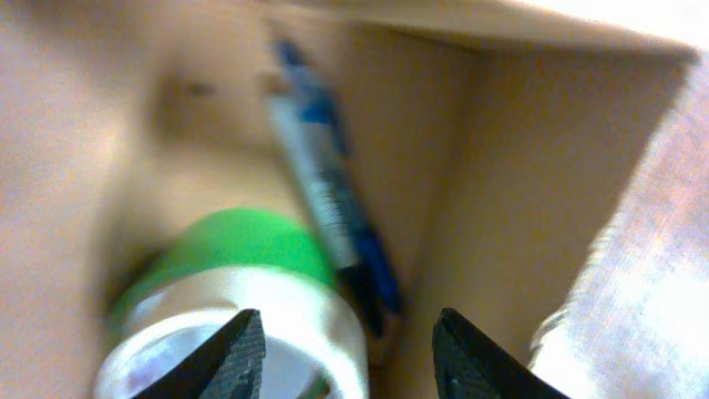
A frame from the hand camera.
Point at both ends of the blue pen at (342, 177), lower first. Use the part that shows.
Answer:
(394, 313) and (287, 34)
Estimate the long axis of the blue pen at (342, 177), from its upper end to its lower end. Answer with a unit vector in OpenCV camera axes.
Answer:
x=0.33, y=0.88, z=0.35
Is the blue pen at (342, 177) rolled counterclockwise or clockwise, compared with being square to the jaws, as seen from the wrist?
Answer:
CCW
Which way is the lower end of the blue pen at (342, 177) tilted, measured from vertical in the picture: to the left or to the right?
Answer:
right
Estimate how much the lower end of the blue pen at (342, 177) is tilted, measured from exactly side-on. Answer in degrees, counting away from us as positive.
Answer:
19
